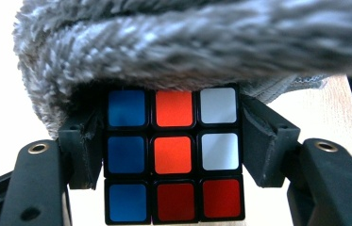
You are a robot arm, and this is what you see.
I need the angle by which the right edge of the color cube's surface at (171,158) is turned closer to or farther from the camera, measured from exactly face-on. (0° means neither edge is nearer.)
farther from the camera by 3°
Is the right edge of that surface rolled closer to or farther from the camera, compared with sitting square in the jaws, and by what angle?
closer to the camera by 1°
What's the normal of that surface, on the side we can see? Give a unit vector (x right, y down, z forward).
[0.08, -0.07, -0.99]
